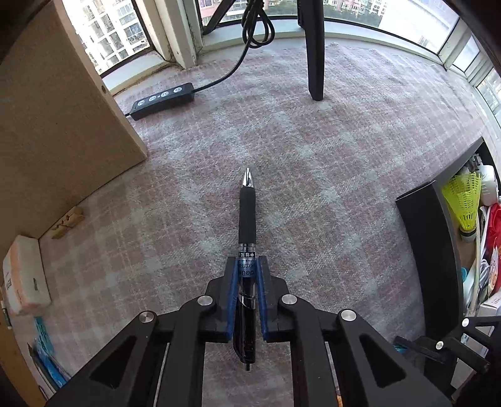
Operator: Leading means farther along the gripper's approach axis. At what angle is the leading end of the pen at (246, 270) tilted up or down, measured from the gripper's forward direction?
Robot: Up by 56 degrees.
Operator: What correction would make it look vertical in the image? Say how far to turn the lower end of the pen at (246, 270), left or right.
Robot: Turn it right by 1 degree.
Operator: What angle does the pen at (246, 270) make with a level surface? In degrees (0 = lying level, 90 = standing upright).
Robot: 5 degrees.
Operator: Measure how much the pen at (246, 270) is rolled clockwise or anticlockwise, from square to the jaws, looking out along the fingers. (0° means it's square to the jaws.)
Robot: Clockwise by 1 degree.
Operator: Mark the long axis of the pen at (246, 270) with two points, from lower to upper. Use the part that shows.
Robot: (243, 370) and (248, 167)
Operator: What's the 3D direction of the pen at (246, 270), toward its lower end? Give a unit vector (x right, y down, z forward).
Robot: [-0.02, 0.93, -0.36]
